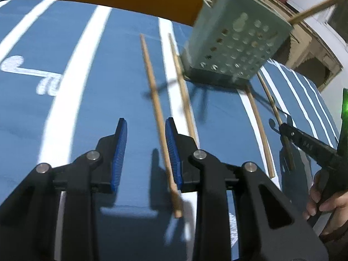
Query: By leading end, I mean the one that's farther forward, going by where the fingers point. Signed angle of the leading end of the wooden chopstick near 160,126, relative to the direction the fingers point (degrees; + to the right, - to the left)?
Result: -9
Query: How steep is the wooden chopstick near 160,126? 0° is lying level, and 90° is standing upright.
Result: 0°.
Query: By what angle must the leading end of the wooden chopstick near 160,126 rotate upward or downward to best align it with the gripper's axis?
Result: Turn it 34° down.
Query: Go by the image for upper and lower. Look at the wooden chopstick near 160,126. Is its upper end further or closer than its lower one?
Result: Further.
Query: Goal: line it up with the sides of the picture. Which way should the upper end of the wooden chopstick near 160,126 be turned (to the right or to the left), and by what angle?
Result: Turn it 11° right.
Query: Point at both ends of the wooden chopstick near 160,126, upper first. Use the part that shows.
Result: 141,33 and 178,218
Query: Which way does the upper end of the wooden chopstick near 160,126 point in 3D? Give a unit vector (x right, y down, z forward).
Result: (-0.22, -0.90, 0.37)
